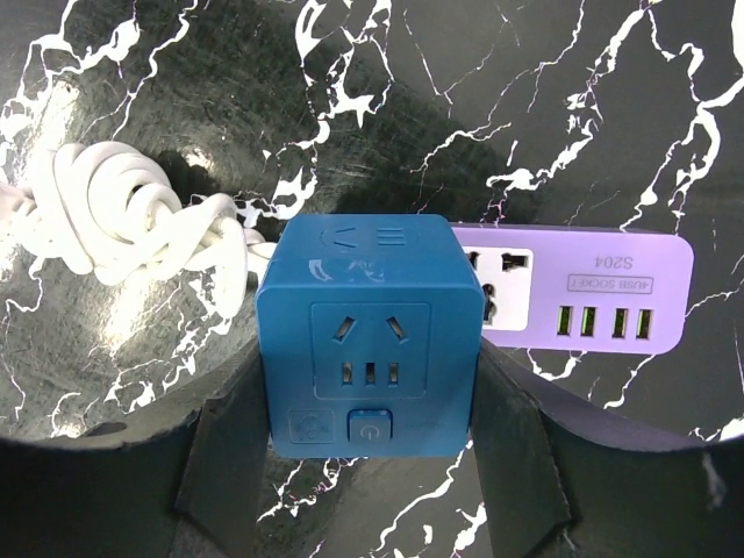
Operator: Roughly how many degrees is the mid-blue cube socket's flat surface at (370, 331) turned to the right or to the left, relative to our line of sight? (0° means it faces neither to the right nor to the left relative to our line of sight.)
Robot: 0°.
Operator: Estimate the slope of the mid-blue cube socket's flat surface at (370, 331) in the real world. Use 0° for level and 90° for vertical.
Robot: 11°.
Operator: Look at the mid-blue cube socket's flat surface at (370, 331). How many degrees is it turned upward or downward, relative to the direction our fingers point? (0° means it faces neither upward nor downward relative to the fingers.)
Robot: Up by 29°.
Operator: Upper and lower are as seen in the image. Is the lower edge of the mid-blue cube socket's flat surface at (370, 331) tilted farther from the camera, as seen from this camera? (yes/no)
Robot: Yes.
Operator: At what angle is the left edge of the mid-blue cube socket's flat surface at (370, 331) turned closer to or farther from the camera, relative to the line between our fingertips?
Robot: 0°.
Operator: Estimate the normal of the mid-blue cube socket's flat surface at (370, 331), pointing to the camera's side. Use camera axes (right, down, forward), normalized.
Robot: x=0.00, y=0.34, z=-0.94
